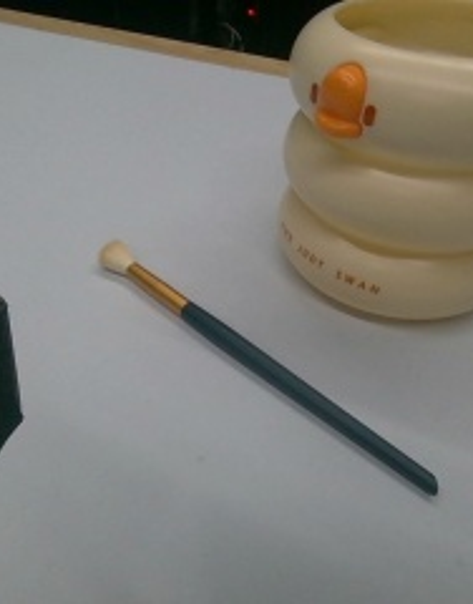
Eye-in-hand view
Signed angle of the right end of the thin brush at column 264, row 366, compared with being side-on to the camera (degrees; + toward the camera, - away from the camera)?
26
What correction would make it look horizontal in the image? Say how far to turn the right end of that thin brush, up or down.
turn it 36° up
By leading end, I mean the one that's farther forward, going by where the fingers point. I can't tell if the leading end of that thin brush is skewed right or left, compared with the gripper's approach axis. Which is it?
left
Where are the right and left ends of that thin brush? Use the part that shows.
column 438, row 491 and column 102, row 249
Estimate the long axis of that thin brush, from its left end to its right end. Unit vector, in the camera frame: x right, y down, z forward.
(0.73, 0.49, -0.48)
